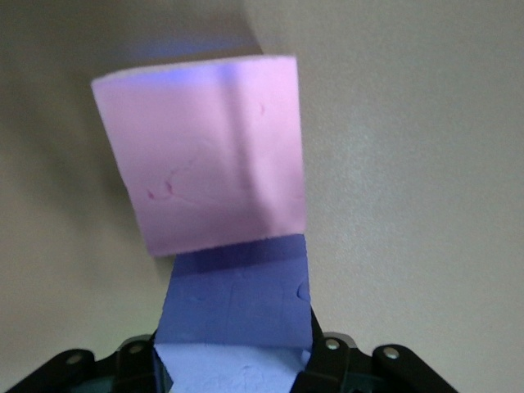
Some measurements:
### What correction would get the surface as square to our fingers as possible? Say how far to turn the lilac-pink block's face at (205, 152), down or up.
turn it up by 17°

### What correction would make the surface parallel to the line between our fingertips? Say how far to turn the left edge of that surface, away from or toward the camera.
turn it away from the camera by 8°

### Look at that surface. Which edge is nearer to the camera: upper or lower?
upper

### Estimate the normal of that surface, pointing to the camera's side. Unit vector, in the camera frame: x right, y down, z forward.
x=0.14, y=0.40, z=-0.91

